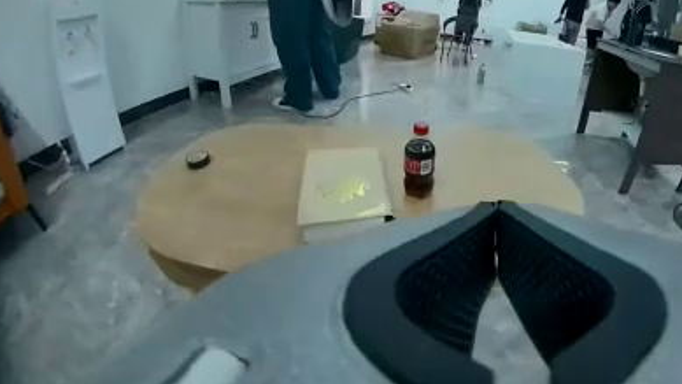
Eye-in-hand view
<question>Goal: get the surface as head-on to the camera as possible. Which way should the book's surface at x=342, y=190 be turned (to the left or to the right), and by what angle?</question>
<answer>turn it right by 7°</answer>
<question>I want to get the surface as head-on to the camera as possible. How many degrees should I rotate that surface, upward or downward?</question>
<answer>turn it down by 50°</answer>
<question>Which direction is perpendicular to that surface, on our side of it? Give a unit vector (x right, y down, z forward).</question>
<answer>(-0.08, -0.76, -0.65)</answer>
